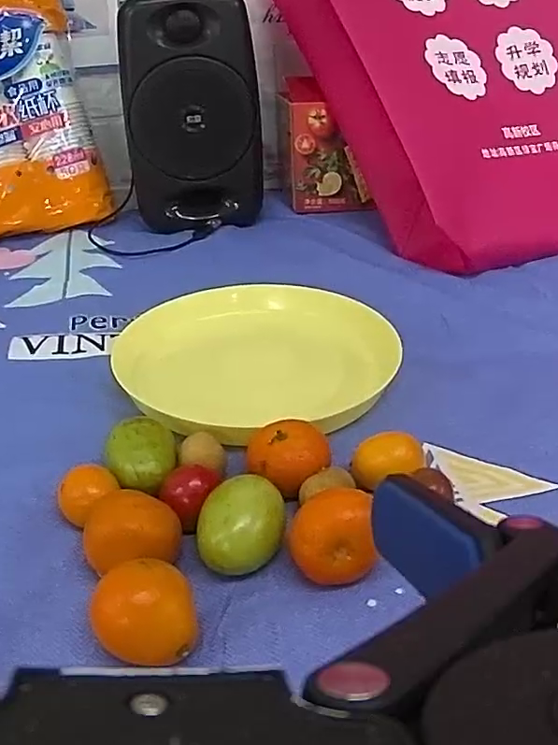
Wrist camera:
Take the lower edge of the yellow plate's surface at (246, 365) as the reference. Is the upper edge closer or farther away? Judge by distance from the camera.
Farther away.

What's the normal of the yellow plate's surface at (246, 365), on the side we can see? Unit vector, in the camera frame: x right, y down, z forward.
(0.01, -0.85, -0.52)

